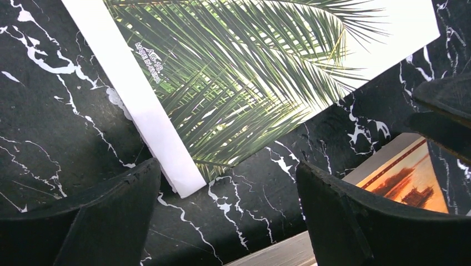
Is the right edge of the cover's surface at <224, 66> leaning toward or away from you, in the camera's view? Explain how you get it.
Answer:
Normal (right, down, forward): (0.33, 0.07, -0.94)
Result: away
